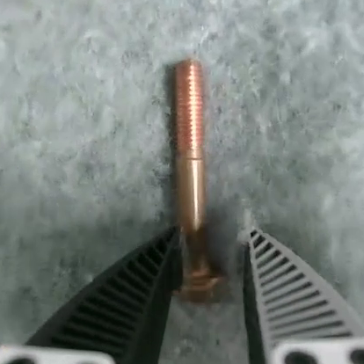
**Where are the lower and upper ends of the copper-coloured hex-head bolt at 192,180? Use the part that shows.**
197,301 and 186,60

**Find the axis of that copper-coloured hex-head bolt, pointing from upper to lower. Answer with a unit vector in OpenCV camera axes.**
(0.05, 0.99, 0.10)

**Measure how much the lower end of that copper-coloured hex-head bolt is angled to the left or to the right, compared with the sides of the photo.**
To the right by 3°

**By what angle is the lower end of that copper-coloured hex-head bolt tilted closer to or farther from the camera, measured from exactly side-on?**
Farther from the camera by 6°

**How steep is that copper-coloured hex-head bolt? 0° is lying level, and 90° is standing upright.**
2°

